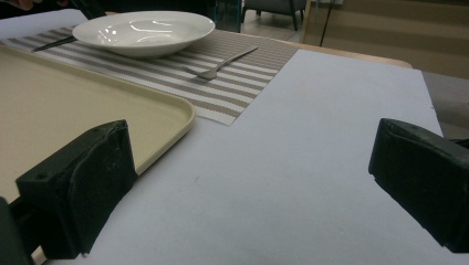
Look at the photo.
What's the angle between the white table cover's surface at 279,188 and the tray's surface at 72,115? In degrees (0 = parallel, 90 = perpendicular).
2°
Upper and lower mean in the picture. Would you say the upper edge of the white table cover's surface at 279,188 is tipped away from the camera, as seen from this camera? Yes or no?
yes
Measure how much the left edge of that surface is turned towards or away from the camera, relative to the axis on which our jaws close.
0°
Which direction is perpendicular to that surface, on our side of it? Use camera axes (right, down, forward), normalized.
[0.01, -0.80, -0.60]
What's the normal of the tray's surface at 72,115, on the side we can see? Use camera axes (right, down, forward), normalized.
[0.02, -0.78, -0.63]
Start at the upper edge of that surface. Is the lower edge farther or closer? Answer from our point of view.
closer
